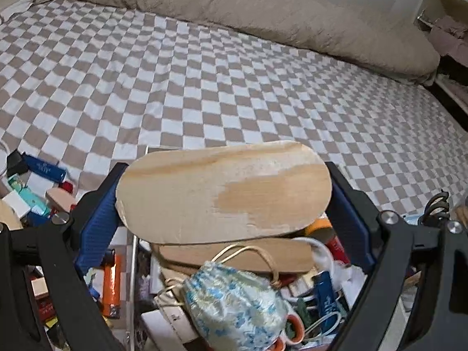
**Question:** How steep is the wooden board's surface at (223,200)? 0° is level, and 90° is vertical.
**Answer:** 33°

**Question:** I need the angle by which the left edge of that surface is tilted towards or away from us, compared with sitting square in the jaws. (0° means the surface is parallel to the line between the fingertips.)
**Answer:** Away from us by 2°

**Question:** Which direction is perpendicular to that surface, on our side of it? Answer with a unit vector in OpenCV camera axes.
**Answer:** x=0.02, y=-0.15, z=-0.99

